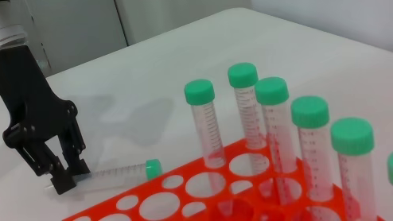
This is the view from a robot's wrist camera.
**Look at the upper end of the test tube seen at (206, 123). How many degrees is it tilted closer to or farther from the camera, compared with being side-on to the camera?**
37 degrees closer to the camera

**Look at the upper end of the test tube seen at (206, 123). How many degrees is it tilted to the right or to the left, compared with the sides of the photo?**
12 degrees to the left

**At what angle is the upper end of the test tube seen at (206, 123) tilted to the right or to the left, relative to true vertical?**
0 degrees

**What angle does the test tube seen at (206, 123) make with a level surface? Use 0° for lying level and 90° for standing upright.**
85 degrees

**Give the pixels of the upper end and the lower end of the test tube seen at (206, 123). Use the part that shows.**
(197, 80) and (215, 167)

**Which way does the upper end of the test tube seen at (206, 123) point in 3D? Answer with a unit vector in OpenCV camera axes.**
[-0.17, -0.80, -0.58]

